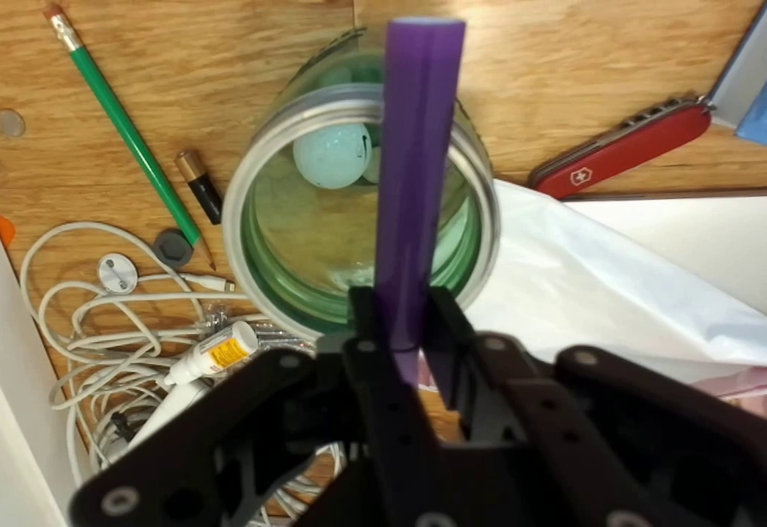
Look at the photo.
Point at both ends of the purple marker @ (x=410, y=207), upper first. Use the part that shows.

(x=423, y=17) and (x=398, y=381)

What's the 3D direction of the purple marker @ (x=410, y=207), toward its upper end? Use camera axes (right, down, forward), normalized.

[0.04, -0.87, -0.50]

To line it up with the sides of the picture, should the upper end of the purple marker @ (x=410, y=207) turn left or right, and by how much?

turn it 4° left

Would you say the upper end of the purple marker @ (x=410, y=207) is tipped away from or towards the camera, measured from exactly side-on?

towards

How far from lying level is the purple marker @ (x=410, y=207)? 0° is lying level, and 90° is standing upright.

3°

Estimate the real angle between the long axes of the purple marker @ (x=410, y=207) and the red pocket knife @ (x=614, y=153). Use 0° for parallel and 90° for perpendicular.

60°

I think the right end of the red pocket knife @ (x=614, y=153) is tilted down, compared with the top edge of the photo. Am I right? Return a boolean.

false

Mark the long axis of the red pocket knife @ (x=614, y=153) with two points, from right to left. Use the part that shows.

(x=710, y=107) and (x=532, y=191)

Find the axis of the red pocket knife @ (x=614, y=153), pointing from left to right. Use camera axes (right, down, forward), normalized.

[0.88, -0.42, -0.21]

